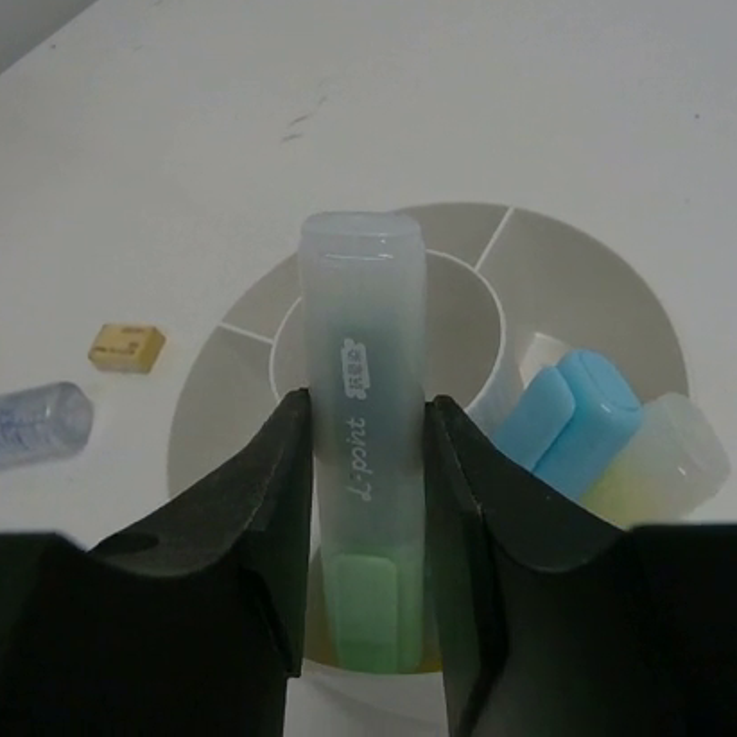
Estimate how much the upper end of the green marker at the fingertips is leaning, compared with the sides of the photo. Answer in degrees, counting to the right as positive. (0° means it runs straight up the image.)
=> -3
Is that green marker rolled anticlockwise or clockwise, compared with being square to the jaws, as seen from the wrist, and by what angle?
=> 2 deg anticlockwise
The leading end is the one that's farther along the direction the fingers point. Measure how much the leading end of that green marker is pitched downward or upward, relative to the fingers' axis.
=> 60 deg up
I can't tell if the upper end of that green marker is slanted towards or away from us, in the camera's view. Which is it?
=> towards
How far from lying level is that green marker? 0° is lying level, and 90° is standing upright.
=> 56 deg
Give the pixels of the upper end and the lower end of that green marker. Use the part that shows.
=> (x=358, y=212) and (x=382, y=673)
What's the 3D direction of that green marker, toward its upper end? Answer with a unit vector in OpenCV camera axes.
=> x=-0.05, y=-0.92, z=-0.39
